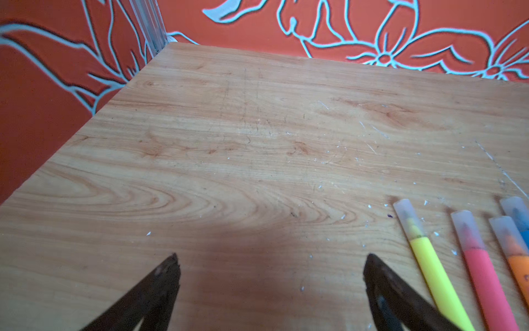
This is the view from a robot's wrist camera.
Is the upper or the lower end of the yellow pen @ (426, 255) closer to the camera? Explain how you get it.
Ends: lower (462, 330); upper (399, 200)
Axis, upper to lower (right, down, forward): (0.00, 0.79, -0.61)
Result: Lower

